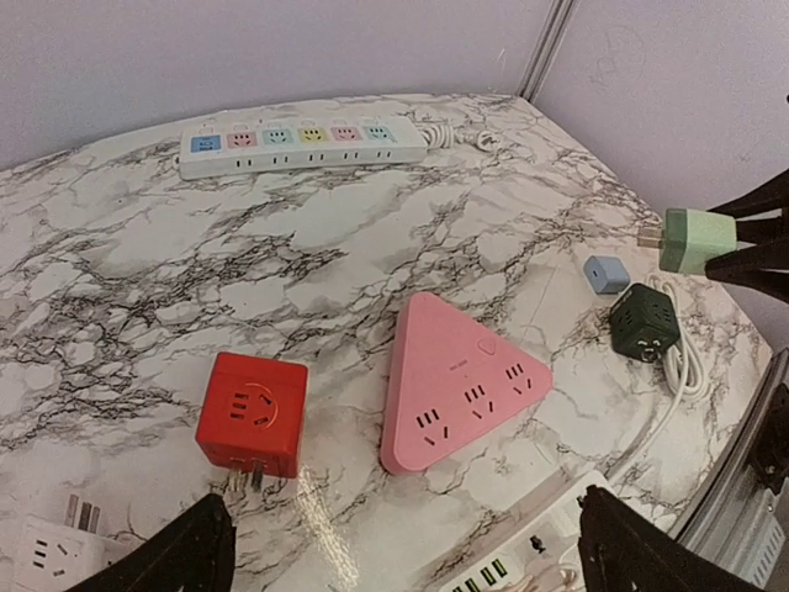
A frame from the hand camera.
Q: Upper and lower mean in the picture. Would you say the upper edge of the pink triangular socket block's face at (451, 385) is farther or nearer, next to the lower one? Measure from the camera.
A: farther
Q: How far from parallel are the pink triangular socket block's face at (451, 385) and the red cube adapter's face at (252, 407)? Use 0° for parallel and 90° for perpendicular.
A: 10°
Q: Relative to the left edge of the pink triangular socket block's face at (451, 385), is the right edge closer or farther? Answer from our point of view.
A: farther
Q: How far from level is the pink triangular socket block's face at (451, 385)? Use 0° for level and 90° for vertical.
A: 10°
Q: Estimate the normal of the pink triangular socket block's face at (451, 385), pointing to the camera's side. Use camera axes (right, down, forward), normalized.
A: x=0.29, y=-0.47, z=-0.83
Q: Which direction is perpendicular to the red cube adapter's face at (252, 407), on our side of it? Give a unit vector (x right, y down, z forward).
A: x=0.21, y=-0.61, z=-0.76
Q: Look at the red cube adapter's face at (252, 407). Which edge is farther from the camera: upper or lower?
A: upper
